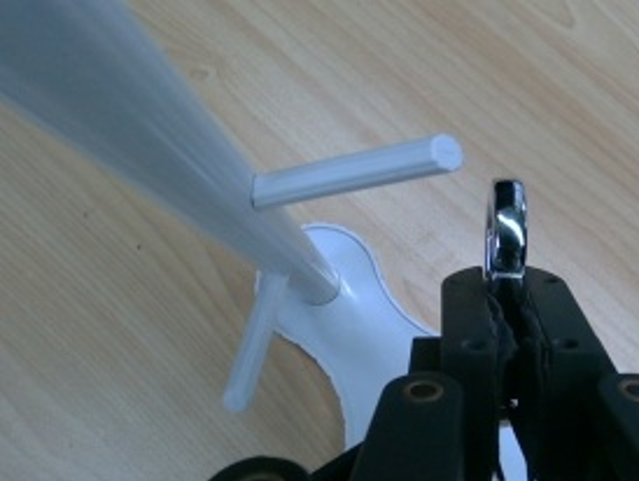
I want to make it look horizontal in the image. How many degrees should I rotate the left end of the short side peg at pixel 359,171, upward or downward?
turn it 12 degrees up
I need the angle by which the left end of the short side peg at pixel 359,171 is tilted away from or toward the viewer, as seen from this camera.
39 degrees away
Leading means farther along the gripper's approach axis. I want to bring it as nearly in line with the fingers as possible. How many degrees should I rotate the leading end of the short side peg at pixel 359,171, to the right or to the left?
turn it 64 degrees right
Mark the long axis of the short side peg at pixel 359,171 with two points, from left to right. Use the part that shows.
251,194 and 461,149
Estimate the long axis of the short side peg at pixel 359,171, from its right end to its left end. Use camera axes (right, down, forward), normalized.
(-0.73, 0.11, 0.68)
